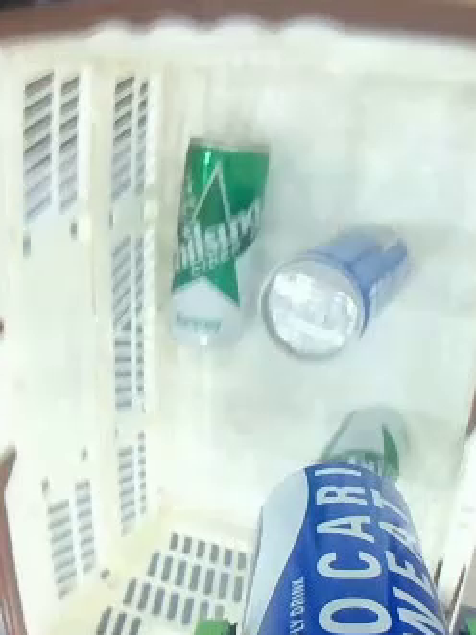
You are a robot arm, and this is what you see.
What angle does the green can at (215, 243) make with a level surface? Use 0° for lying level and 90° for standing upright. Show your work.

Ends: upper (228, 142); lower (204, 344)
Axis, lower to upper (right, down, forward): x=0.11, y=-0.93, z=-0.34
Up: x=-0.38, y=0.27, z=-0.89
Result: 1°

